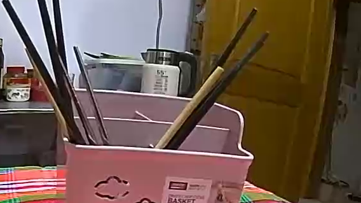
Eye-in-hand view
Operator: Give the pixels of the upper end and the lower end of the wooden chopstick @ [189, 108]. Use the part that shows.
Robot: [222, 68] and [157, 149]
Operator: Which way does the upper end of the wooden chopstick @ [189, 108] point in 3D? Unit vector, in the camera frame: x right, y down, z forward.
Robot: [0.61, -0.79, 0.05]
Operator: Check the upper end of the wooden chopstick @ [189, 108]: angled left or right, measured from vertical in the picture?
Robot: right
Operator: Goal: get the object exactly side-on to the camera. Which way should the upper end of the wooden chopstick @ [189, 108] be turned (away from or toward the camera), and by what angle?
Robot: turn it 3 deg toward the camera
